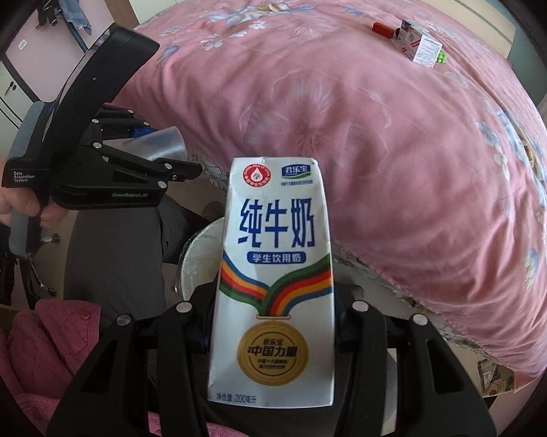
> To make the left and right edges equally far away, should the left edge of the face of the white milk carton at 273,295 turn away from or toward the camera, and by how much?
turn it 2° toward the camera
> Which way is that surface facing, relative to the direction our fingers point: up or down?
up
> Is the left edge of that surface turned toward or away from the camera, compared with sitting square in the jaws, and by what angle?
3° away
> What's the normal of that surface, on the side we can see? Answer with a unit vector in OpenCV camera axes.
x=-0.03, y=-0.45, z=-0.89
